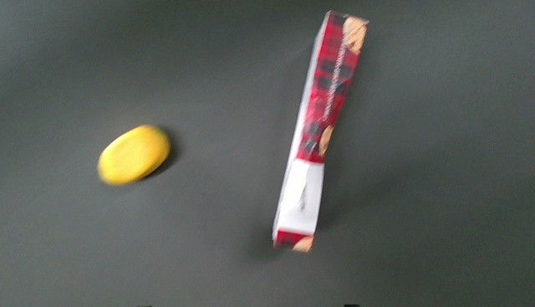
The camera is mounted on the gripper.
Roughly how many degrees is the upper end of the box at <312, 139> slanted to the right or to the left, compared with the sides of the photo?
13 degrees right.
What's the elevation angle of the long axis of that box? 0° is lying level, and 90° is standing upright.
1 degree.
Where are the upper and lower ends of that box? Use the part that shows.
<342, 13> and <287, 248>
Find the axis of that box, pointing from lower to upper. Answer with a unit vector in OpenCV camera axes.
x=0.21, y=-0.98, z=0.00
